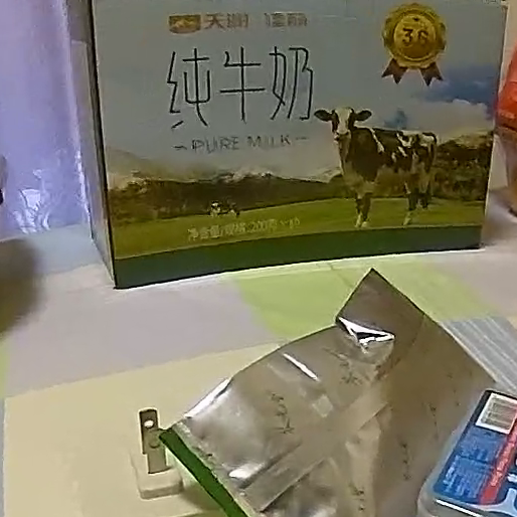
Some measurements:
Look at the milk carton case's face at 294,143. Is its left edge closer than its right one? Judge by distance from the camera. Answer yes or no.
Yes.
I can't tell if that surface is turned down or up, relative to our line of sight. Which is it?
Down.
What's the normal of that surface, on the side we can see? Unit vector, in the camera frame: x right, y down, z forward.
x=0.34, y=0.31, z=-0.89
